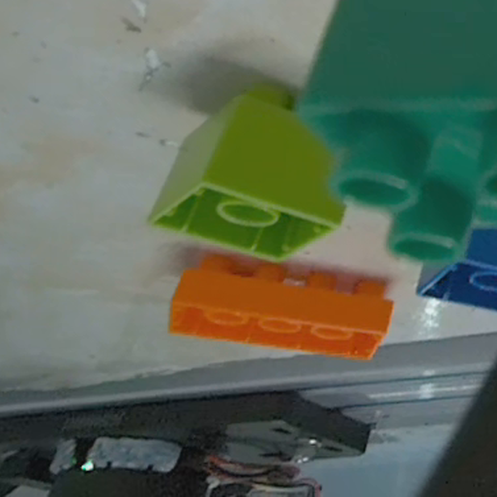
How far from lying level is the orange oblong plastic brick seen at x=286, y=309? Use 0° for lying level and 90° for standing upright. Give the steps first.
Ends: right x=390, y=326; left x=175, y=291
Axis, left to right (right, down, forward): [0.95, 0.27, -0.13]
Up: [-0.30, 0.90, -0.32]
Result: 0°

